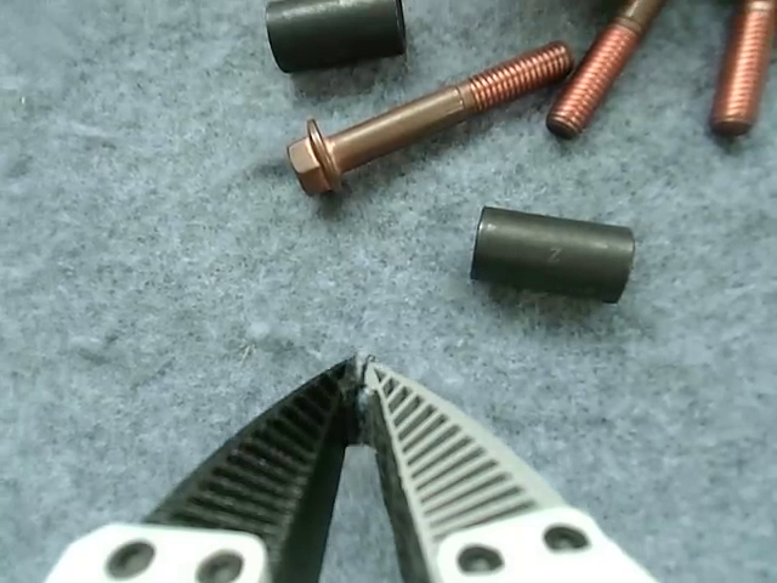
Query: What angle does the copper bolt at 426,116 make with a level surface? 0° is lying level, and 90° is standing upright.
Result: 6 deg
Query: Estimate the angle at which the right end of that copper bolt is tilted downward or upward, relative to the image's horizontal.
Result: Upward by 24 deg
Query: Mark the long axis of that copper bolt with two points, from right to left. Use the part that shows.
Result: 570,53 and 295,173
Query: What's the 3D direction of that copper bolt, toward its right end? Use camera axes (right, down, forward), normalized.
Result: x=0.92, y=-0.40, z=0.01
